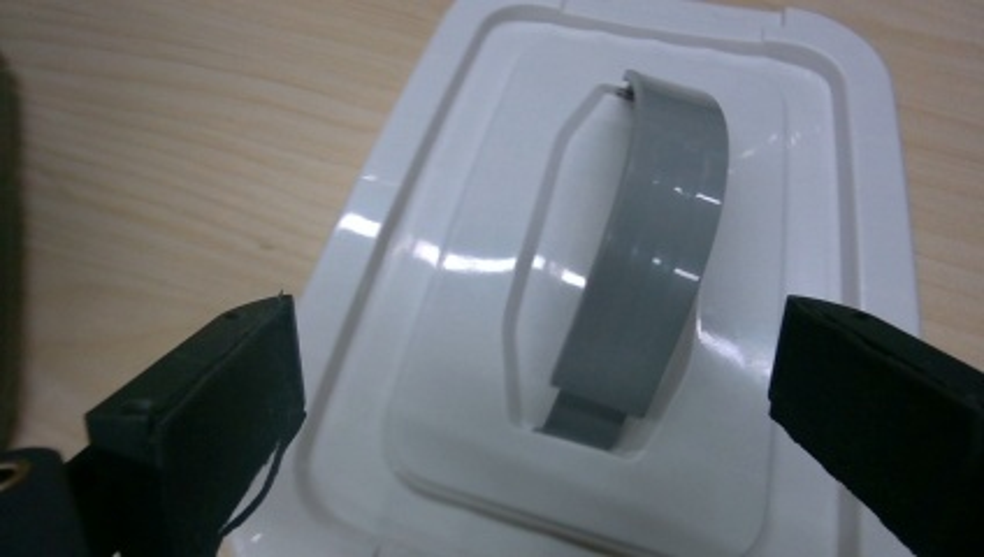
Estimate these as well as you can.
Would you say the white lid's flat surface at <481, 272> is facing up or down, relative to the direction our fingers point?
Up.
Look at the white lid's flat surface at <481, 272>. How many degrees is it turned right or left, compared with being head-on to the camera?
Left by 4°.
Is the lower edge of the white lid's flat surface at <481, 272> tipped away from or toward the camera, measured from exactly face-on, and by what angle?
Toward the camera by 25°.
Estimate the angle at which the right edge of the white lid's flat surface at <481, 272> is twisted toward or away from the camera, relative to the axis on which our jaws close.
Toward the camera by 3°.
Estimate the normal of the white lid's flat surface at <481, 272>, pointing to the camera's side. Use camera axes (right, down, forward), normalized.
(-0.04, -0.41, -0.91)
